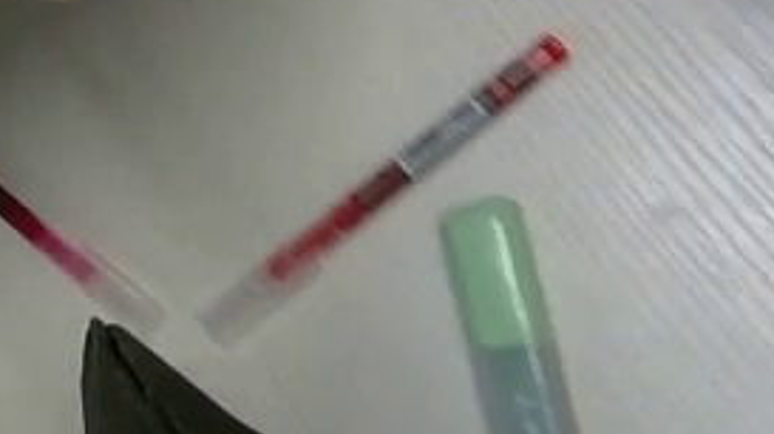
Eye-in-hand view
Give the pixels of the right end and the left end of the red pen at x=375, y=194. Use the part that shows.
x=559, y=41 and x=209, y=332
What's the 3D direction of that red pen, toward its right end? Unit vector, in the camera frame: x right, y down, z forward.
[0.75, -0.65, -0.11]
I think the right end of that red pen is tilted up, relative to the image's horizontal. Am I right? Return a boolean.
True
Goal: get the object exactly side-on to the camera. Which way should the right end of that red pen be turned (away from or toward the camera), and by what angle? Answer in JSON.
{"turn": "away", "degrees": 6}
